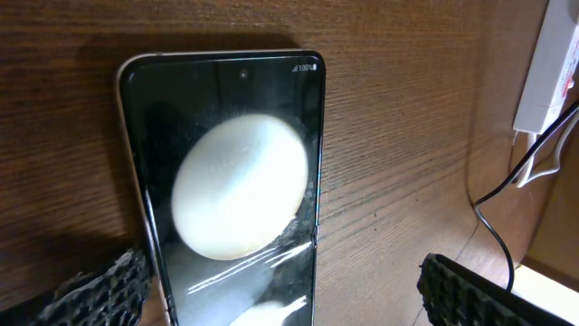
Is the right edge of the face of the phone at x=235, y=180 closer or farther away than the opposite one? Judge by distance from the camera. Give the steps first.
Normal (right, down, forward): (0.61, 0.31, -0.73)
Result: Farther away.

